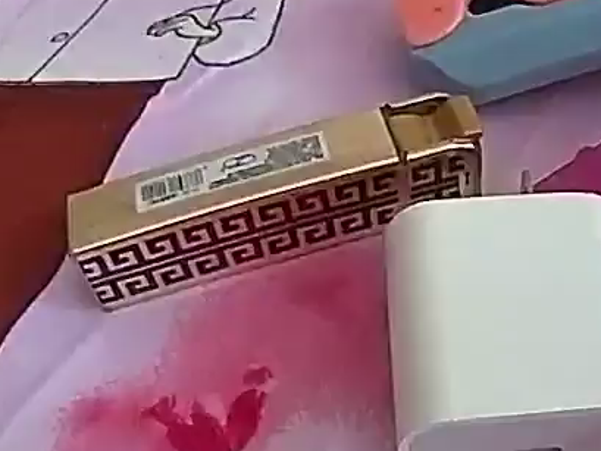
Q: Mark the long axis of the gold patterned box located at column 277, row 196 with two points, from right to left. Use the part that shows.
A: column 482, row 134 and column 75, row 266
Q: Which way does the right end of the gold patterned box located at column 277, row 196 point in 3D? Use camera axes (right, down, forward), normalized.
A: (0.95, -0.30, 0.00)
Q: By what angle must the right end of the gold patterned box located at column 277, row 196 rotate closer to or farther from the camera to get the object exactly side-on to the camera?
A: turn it 1 degree farther from the camera
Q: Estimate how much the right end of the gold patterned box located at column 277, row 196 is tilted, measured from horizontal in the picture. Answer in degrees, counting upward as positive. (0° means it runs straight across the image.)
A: 18
